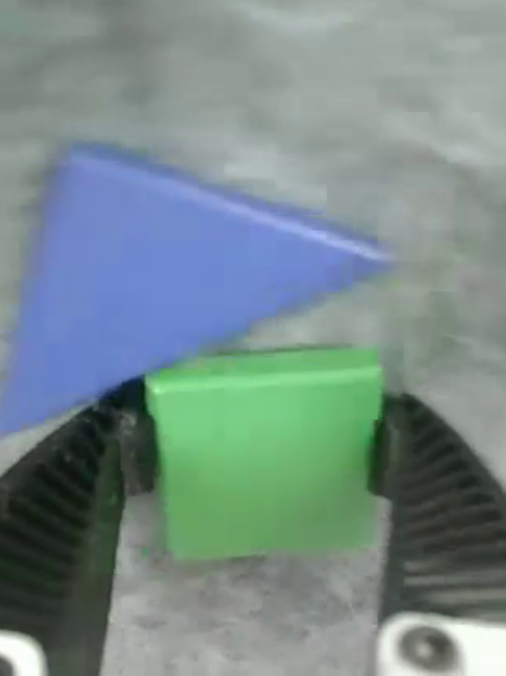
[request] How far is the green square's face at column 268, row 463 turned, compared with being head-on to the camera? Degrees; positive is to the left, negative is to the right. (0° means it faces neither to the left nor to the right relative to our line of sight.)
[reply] -7
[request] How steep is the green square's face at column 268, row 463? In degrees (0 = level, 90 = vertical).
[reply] 2 deg
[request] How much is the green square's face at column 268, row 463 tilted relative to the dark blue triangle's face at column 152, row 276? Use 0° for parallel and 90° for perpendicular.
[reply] 4 deg
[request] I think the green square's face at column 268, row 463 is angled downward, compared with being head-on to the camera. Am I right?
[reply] yes
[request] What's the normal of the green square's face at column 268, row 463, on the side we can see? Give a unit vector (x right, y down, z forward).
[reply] [0.07, 0.52, -0.85]
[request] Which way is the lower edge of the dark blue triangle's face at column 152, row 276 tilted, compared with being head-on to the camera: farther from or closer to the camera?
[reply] farther from the camera
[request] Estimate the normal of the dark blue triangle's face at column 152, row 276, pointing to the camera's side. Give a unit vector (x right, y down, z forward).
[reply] [0.04, 0.48, -0.88]
